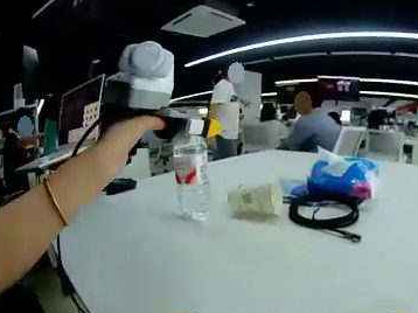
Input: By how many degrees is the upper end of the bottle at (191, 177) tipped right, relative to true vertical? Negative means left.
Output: 0
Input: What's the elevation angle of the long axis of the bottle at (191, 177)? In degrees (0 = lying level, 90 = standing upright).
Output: 88 deg.
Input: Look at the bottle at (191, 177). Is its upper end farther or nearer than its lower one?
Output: Nearer.
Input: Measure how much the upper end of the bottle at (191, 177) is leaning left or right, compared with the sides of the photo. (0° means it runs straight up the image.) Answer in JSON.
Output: {"direction": "left", "degrees": 6}
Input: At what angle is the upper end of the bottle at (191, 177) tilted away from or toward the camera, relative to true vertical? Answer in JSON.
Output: {"direction": "toward", "degrees": 2}
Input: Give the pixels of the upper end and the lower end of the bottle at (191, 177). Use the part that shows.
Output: (188, 135) and (196, 219)
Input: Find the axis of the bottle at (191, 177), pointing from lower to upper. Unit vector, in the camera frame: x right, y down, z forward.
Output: x=-0.07, y=-0.98, z=-0.16
